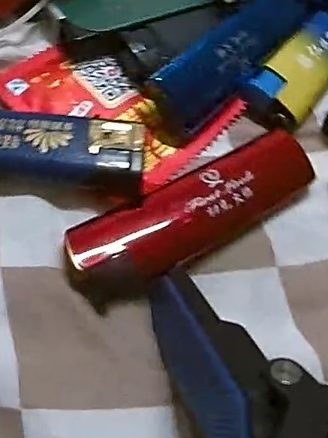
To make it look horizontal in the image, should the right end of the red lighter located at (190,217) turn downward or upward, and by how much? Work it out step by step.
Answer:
Ends: right (303,148); left (71,278)
Result: turn it down by 29 deg
